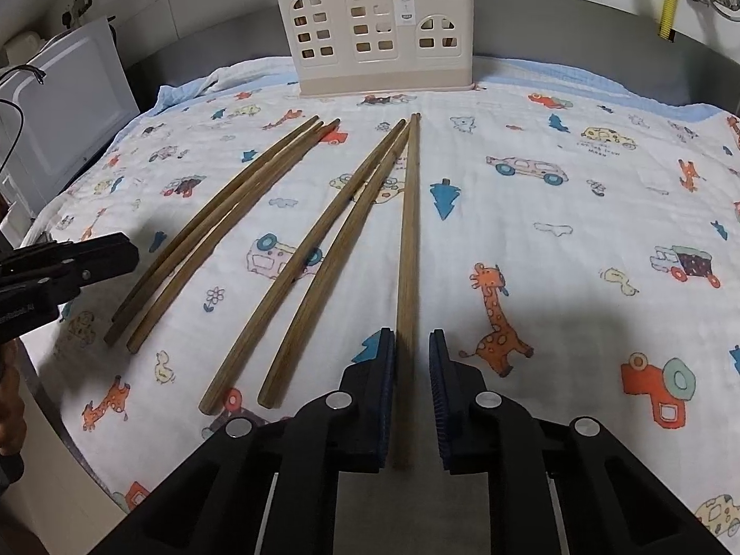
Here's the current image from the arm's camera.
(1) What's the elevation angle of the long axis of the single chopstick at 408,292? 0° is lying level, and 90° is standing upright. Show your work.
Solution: Ends: lower 401,469; upper 414,113
Axis, upper to lower (right, down, forward): [-0.10, 0.82, -0.57]
Up: [-0.16, -0.59, -0.79]
Result: 1 degree
